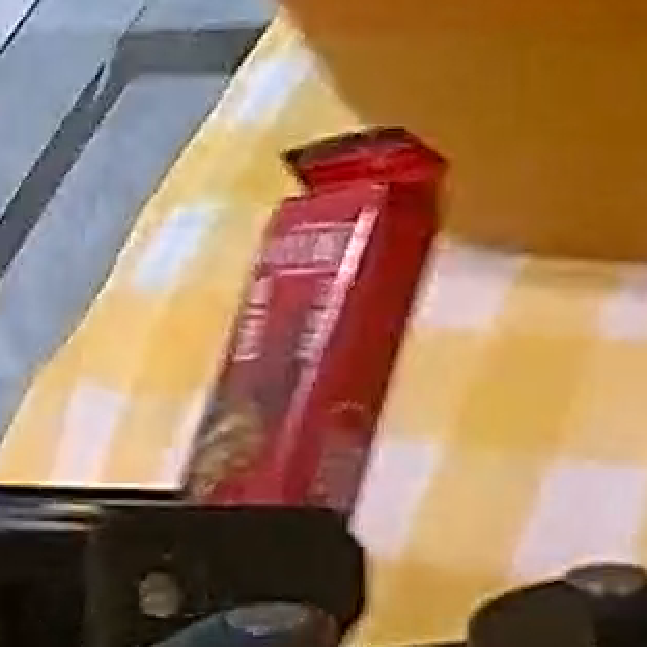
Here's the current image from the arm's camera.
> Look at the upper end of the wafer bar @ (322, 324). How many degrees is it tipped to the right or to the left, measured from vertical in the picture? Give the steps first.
Ends: upper (387, 124); lower (266, 527)
Result: 17° right
